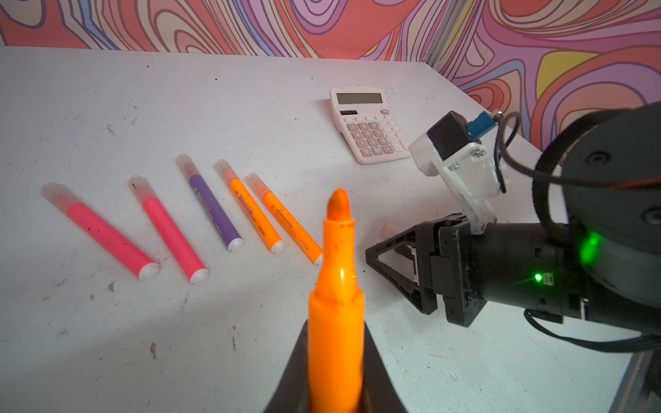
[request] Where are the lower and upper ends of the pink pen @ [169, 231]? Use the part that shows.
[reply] [202, 281] and [133, 176]
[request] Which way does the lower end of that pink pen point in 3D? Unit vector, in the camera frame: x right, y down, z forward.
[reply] x=0.70, y=0.63, z=-0.33
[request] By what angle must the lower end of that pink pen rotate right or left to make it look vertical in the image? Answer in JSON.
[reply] {"turn": "left", "degrees": 34}
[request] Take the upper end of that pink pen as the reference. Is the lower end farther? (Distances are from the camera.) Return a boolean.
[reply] false
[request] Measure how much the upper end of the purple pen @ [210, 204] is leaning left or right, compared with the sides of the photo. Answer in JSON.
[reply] {"direction": "left", "degrees": 32}
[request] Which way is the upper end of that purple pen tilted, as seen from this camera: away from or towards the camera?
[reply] away
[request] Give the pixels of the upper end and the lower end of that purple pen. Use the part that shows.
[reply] [179, 154] and [238, 249]
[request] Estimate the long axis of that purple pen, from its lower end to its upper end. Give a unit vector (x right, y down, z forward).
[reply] x=-0.64, y=-0.66, z=0.39
